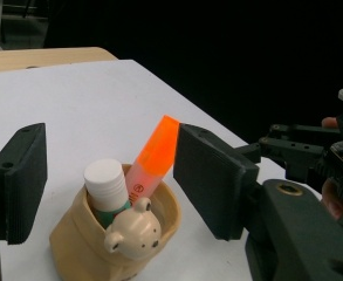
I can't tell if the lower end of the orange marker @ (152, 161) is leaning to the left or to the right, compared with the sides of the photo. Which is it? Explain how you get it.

Ends: lower (130, 203); upper (175, 119)
Result: Left

